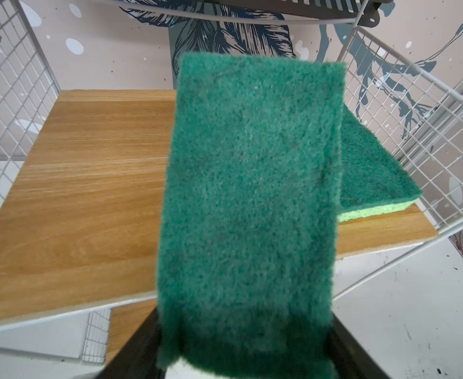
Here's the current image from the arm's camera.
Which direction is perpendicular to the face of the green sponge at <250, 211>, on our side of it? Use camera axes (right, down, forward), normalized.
[-0.12, -0.09, -0.99]
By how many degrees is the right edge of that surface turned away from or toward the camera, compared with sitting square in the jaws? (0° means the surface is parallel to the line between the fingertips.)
6° toward
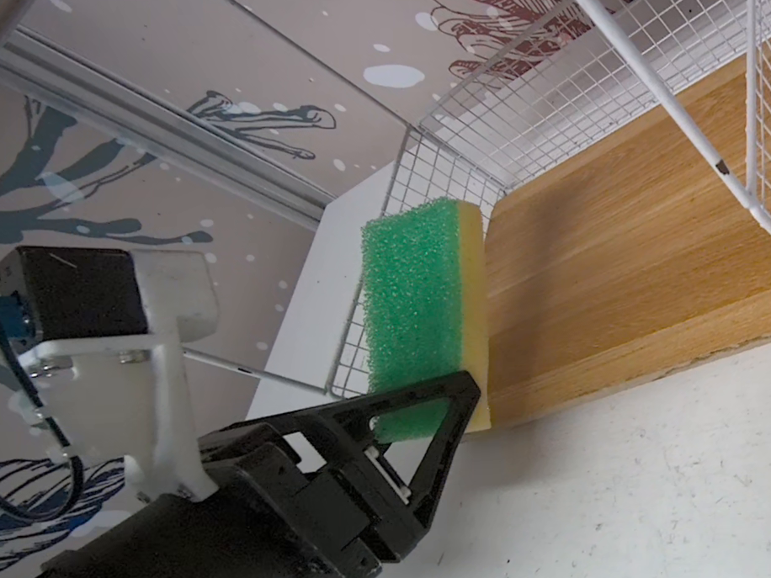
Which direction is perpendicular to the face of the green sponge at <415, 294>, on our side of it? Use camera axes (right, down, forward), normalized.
[-0.74, -0.15, -0.65]
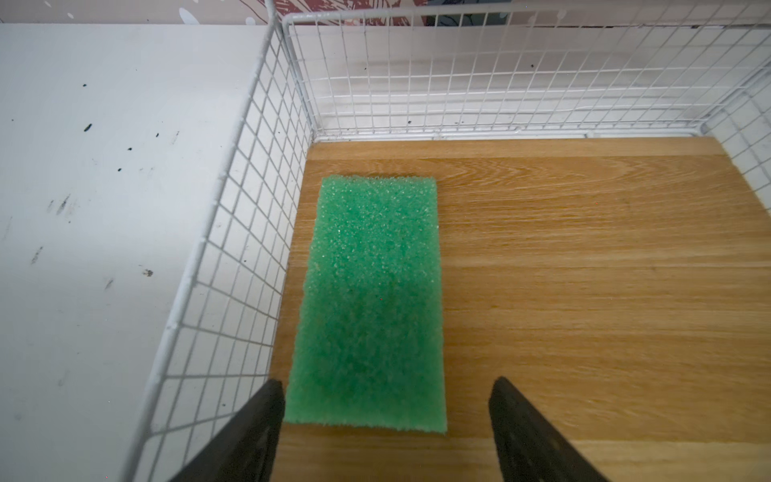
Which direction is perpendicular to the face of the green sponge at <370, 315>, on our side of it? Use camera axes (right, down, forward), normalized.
[-0.02, -0.42, -0.91]
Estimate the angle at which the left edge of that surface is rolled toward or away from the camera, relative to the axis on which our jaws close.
2° away
